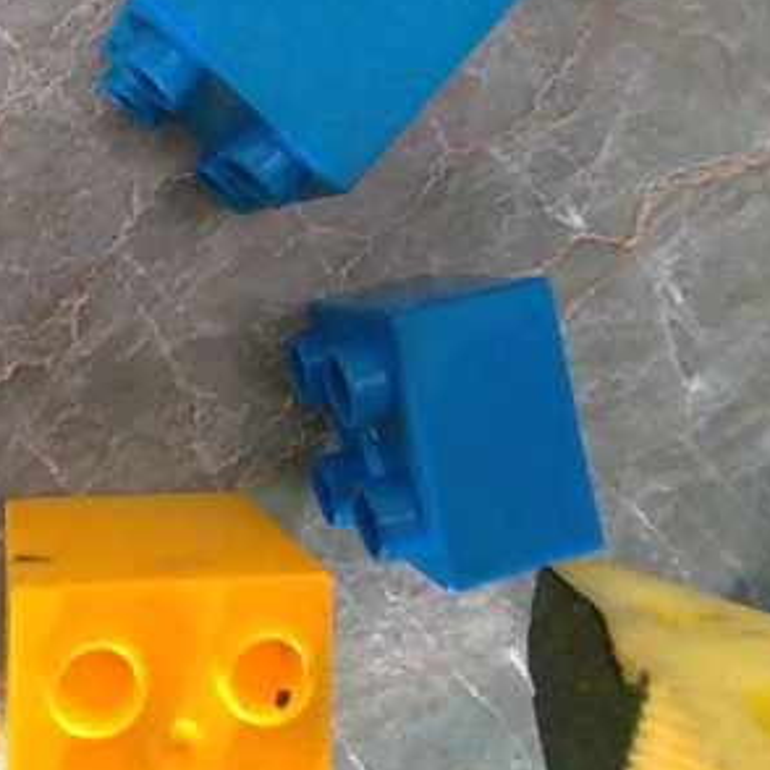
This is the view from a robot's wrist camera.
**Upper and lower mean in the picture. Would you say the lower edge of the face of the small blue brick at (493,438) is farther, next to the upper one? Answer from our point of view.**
yes

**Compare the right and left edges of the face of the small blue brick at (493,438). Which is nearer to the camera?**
the left edge

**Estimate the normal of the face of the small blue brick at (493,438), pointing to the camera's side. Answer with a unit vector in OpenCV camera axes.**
[0.36, 0.10, -0.93]

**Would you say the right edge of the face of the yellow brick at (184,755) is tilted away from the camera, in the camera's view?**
yes

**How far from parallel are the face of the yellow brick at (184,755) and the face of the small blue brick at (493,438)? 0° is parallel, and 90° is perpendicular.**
5 degrees

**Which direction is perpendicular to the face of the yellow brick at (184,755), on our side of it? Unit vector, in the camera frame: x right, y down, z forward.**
[0.36, 0.03, -0.93]

